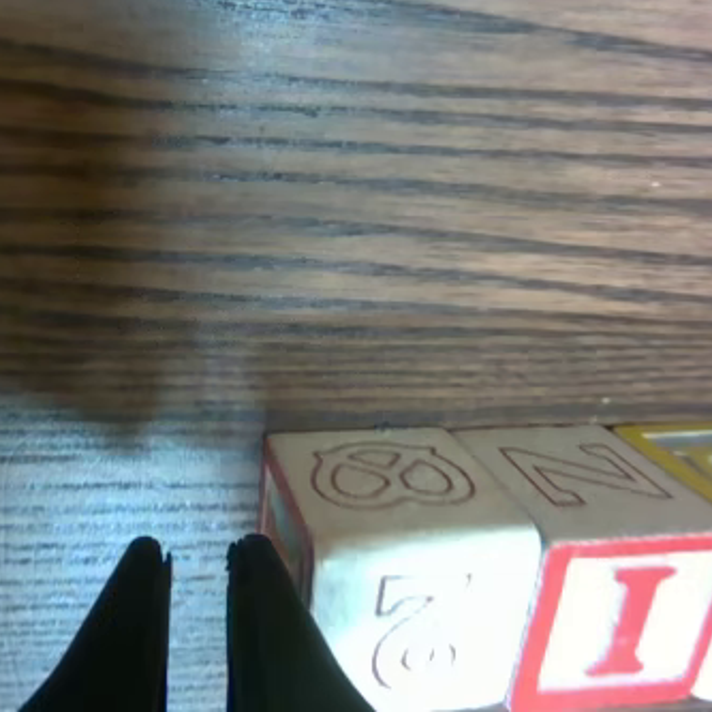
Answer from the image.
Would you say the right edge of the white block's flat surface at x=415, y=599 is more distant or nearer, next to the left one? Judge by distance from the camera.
More distant
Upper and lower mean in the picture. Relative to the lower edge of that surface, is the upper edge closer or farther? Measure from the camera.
Closer
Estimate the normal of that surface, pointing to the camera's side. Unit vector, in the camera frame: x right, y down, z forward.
x=0.32, y=0.37, z=-0.88
